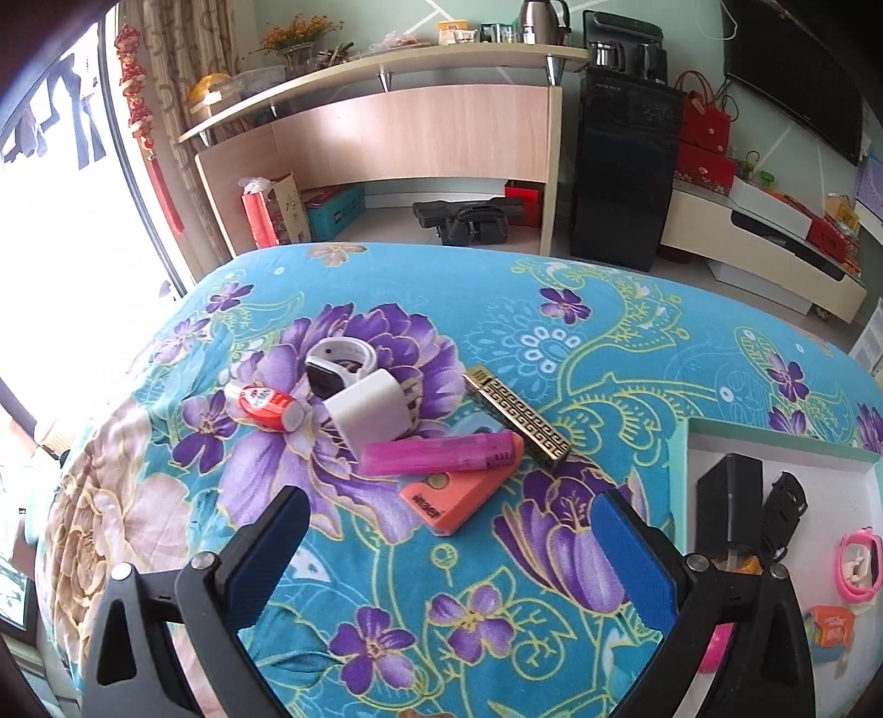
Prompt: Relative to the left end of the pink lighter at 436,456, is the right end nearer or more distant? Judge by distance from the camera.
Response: nearer

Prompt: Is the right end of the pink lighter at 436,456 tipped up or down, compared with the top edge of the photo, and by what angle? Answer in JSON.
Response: {"direction": "up", "degrees": 5}

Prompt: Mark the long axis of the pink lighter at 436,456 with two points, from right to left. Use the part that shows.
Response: 514,448 and 358,461

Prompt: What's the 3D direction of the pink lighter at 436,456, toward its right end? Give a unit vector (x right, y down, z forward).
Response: x=0.98, y=-0.12, z=-0.14

